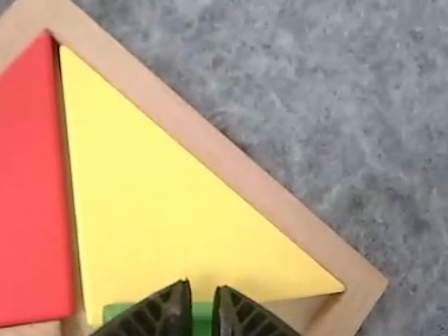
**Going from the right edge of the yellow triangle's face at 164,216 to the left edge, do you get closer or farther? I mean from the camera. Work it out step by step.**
Normal (right, down, forward): [0.26, -0.16, -0.95]
Result: Closer.

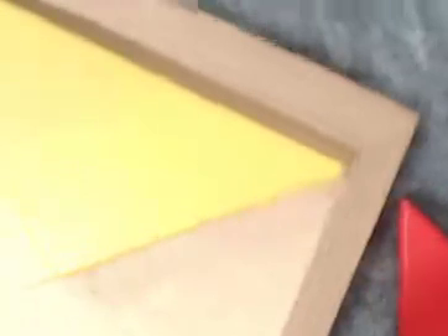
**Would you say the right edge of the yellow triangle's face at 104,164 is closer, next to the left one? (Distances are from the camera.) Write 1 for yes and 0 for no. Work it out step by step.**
Normal (right, down, forward): [-0.23, 0.03, -0.97]
Result: 1

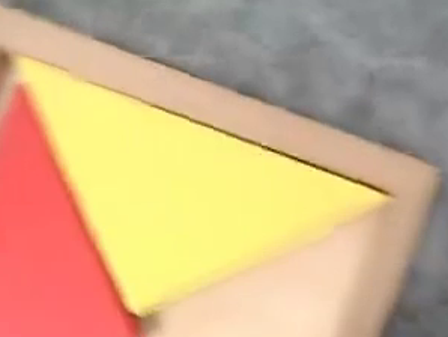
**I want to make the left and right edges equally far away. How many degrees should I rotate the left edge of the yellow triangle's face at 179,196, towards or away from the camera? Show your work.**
Normal (right, down, forward): [-0.07, -0.19, -0.98]
Result: Turn it 8 degrees towards the camera.

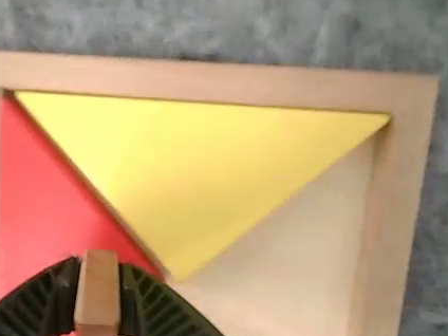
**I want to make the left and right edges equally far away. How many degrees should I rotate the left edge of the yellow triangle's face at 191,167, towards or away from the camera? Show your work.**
Normal (right, down, forward): [0.07, 0.08, -0.99]
Result: 0 degrees.

